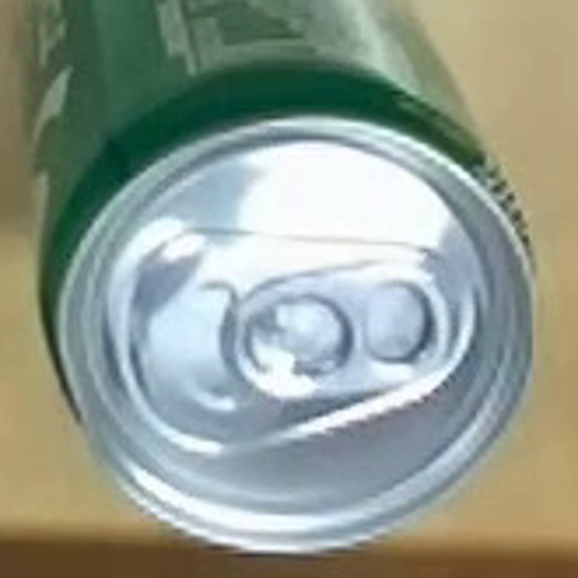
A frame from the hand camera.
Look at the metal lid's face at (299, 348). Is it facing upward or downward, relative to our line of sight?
downward

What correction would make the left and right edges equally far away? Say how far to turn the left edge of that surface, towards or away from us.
turn it 8° away from us

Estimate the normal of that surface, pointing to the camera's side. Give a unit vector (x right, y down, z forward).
x=0.12, y=0.40, z=-0.91

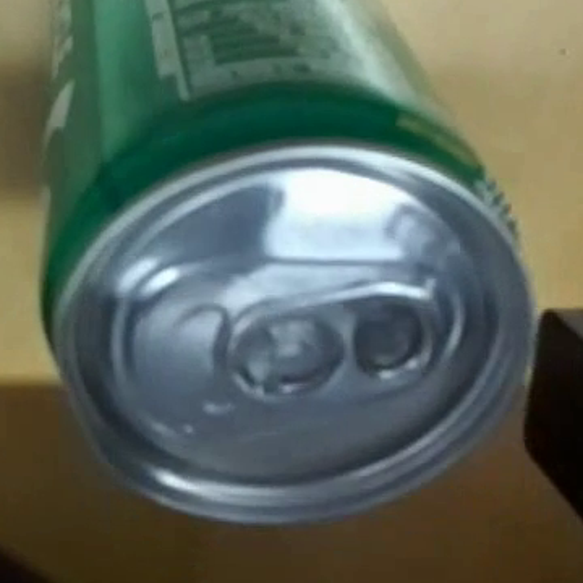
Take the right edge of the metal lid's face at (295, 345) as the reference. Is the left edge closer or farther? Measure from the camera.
closer

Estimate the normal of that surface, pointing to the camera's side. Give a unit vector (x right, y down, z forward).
x=0.16, y=0.53, z=-0.83

